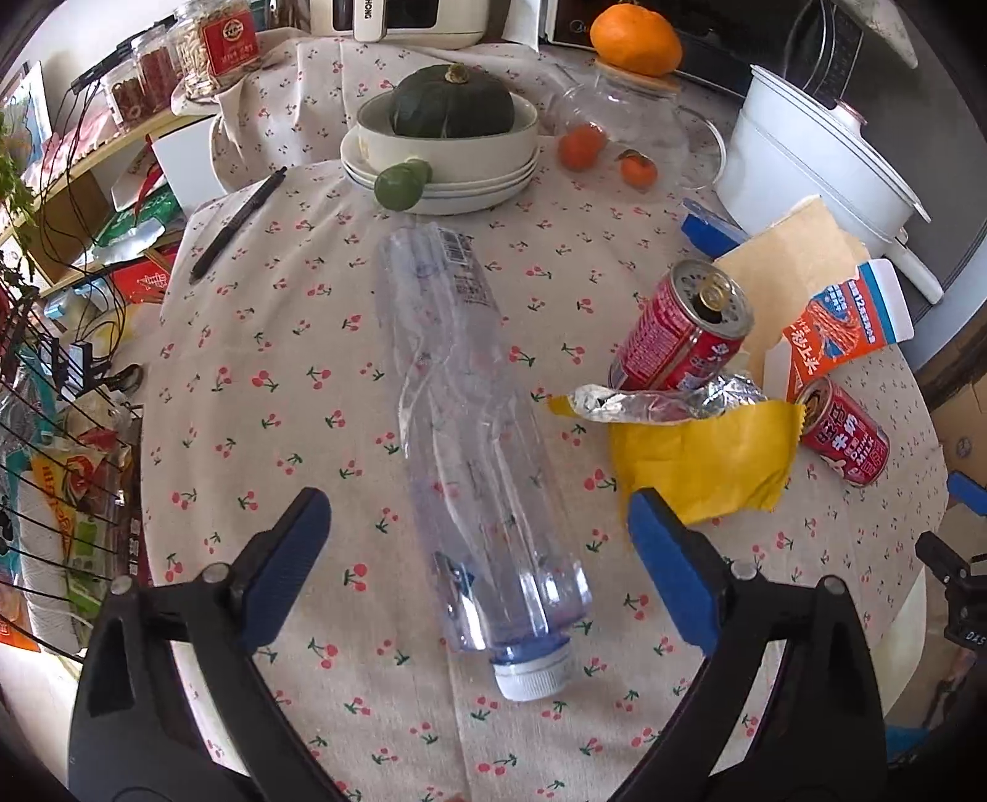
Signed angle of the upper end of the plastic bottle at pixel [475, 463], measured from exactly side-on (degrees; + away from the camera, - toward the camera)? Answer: 21
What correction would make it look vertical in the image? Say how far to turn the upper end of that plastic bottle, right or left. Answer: turn it right by 14 degrees
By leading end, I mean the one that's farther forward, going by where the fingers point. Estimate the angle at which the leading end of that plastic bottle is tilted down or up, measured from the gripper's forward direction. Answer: up by 49 degrees
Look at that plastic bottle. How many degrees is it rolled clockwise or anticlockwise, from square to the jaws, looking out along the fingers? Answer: anticlockwise by 17 degrees
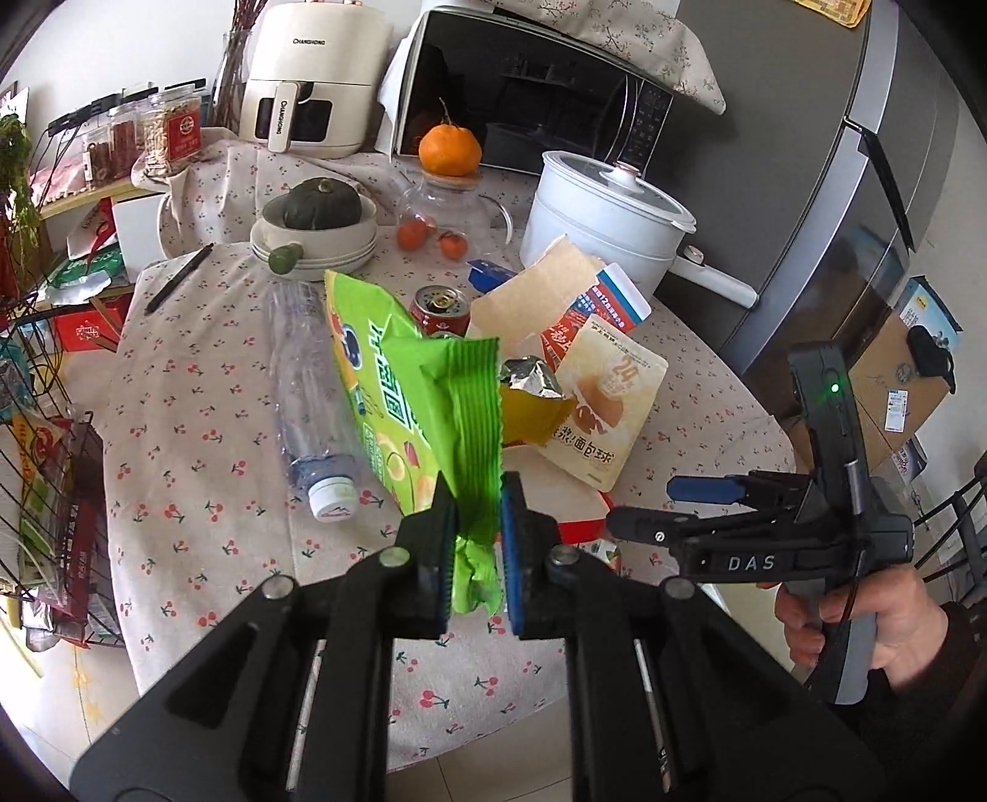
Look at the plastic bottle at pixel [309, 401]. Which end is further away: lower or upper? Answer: the upper end
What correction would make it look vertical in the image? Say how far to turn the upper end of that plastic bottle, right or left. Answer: turn it right by 9 degrees
